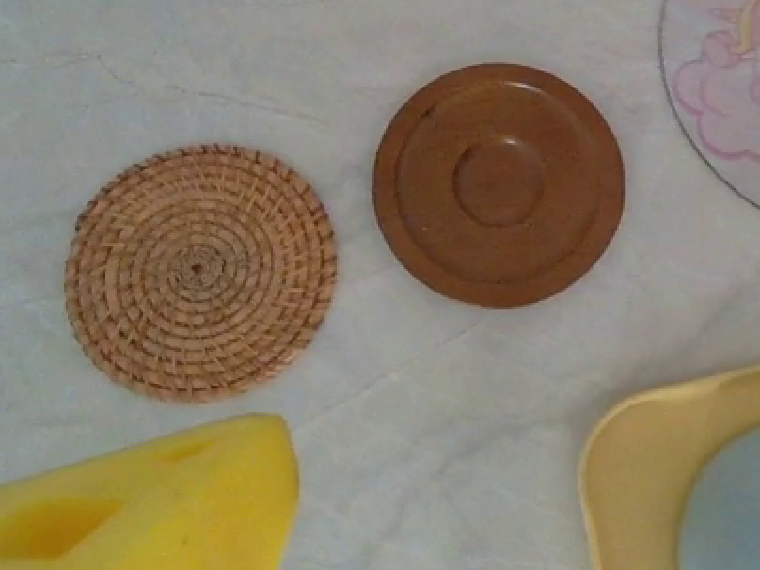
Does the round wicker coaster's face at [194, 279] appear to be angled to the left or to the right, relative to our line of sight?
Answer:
left
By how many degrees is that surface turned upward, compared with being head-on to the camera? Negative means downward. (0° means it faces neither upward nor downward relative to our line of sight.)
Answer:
4
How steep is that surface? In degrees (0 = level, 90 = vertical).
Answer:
1°
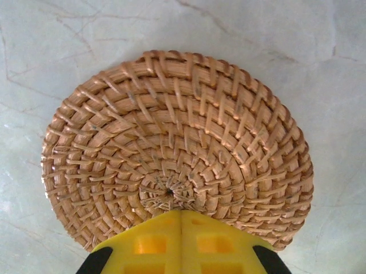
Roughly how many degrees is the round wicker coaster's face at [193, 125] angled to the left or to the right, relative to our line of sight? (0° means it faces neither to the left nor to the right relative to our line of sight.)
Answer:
left by 2°
